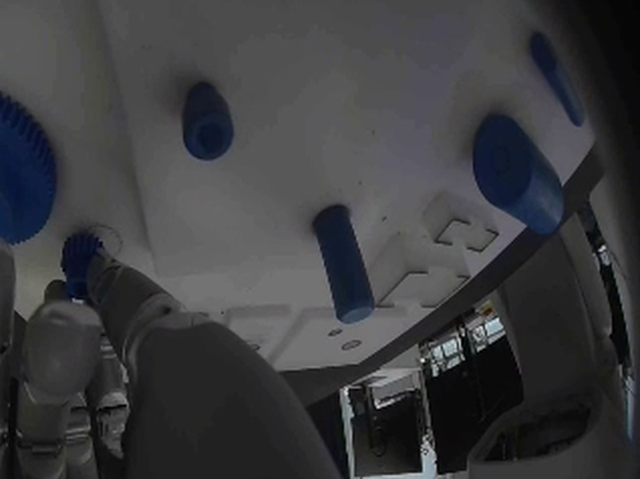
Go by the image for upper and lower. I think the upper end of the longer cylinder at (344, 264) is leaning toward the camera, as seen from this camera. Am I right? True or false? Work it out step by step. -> Ends: upper (325, 209); lower (359, 320)
Axis, lower to upper (right, down, forward): (-0.32, -0.81, 0.49)
Result: false
